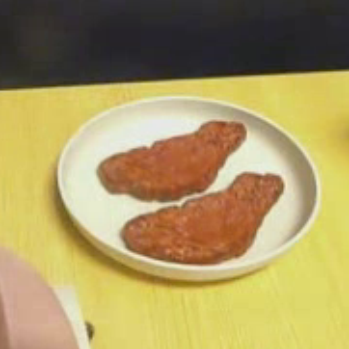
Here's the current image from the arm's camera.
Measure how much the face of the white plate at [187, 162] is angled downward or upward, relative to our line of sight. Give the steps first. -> Normal (right, down, forward): x=0.08, y=-0.69, z=-0.72
Result: up by 45°
